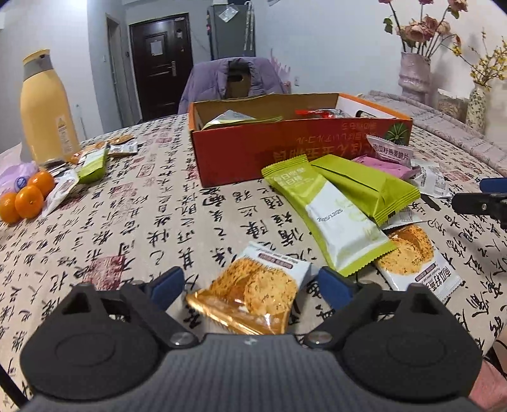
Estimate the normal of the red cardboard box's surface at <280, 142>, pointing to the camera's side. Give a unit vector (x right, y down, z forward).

x=0.24, y=0.58, z=-0.77

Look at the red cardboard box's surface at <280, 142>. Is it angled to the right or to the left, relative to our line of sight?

to the right

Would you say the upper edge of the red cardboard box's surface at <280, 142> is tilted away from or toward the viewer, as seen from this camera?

toward the viewer

